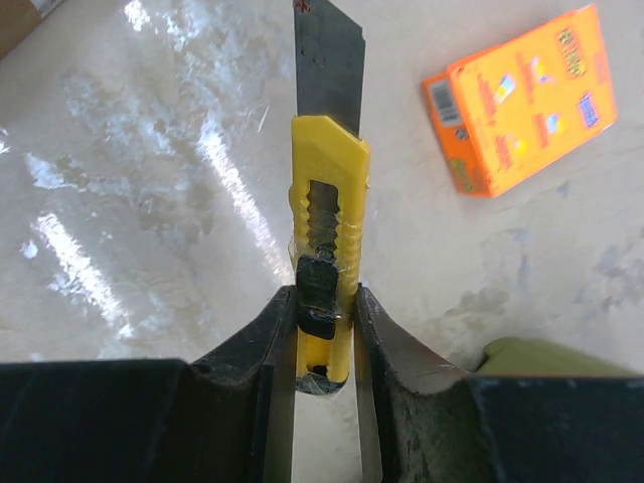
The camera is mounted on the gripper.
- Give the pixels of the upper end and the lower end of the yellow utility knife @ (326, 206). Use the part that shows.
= (327, 0) and (325, 394)
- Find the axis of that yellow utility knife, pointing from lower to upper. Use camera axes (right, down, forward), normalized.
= x=0.00, y=-0.84, z=-0.55
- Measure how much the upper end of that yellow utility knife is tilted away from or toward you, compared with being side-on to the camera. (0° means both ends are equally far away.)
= Toward by 36 degrees
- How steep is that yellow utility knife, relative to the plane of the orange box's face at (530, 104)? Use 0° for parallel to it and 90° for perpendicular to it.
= 23 degrees
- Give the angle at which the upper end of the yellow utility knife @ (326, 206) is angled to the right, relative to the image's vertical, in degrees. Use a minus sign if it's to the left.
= 0
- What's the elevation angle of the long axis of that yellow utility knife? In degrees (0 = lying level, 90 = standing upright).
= 23 degrees
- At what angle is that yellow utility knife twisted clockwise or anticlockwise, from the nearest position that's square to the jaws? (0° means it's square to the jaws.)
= Clockwise by 1 degree
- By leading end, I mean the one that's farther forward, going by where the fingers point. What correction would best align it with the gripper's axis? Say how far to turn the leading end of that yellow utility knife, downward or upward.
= Turn it down by 74 degrees
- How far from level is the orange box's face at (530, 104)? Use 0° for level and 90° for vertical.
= 0 degrees
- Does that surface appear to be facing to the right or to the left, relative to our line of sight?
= Right
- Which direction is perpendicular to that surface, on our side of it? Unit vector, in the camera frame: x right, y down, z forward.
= x=0.35, y=0.13, z=-0.93
